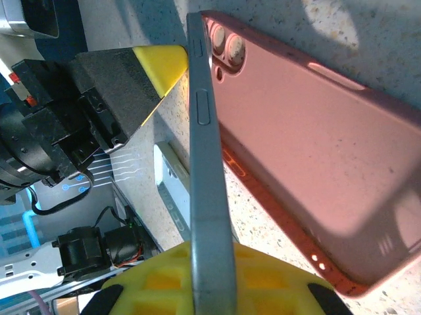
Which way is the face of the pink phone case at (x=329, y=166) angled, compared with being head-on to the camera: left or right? Left.
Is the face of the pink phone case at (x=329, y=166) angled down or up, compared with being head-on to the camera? Down.
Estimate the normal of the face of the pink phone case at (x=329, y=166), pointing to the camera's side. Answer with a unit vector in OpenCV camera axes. (-0.86, 0.26, -0.44)
